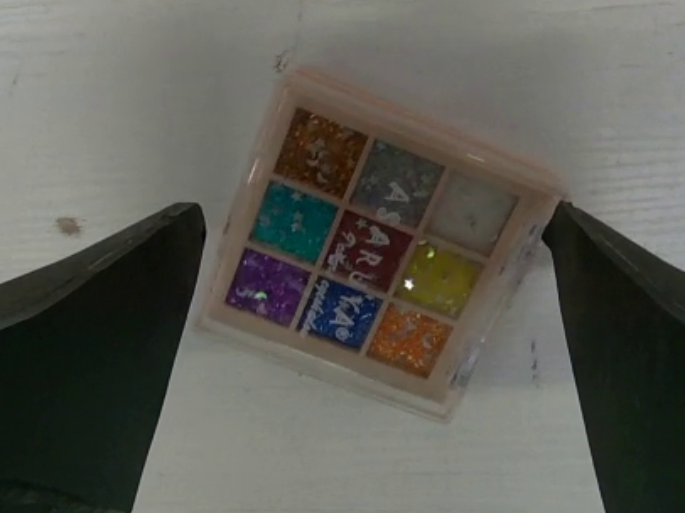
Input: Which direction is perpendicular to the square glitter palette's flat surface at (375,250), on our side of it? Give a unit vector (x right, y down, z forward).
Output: x=-0.13, y=0.45, z=-0.89
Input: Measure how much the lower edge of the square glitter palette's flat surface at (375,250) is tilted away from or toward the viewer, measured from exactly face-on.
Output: 26 deg away
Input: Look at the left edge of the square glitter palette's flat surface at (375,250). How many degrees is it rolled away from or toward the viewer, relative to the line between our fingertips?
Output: 2 deg away
